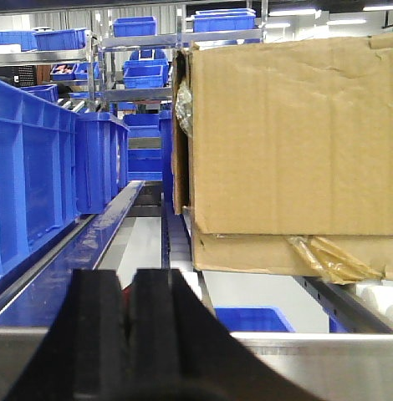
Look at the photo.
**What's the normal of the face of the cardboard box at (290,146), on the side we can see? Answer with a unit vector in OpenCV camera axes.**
[-0.03, 0.10, -0.99]

